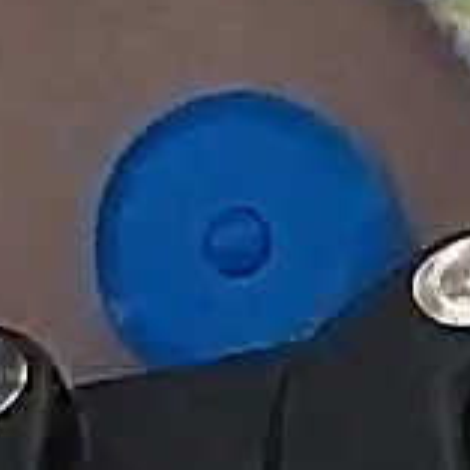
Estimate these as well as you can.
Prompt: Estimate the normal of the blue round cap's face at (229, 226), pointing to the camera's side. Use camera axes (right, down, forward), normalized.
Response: [-0.31, -0.27, -0.91]

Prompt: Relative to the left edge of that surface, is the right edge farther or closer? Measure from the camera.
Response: Closer

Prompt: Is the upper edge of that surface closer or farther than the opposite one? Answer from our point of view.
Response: Farther

